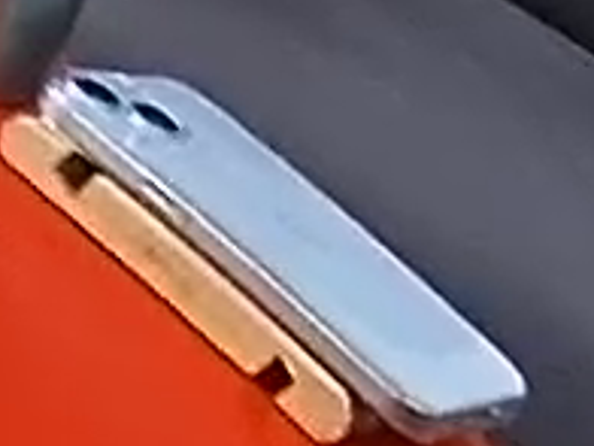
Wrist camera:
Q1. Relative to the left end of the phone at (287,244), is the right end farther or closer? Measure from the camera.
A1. Closer

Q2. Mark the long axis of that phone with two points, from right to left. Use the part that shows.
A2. (499,435) and (65,65)

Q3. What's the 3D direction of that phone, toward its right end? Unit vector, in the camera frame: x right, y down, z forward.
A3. x=0.73, y=0.59, z=-0.34

